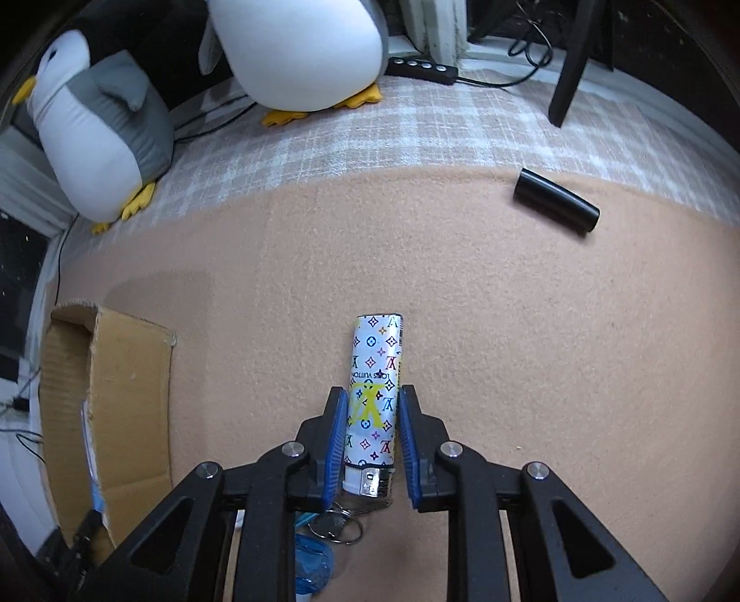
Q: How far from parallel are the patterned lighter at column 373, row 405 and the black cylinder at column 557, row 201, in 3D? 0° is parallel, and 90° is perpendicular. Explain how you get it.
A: Ends: upper column 377, row 312; lower column 368, row 496
Axis, lower to upper (right, down, forward): [0.05, -0.92, 0.38]
Other ends: right column 595, row 225; left column 517, row 180
Other axis, left to right: [0.84, 0.45, -0.29]
Result: 61 degrees
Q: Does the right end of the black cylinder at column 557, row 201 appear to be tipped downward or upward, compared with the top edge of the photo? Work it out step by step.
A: Ends: right column 595, row 225; left column 517, row 180
Result: down
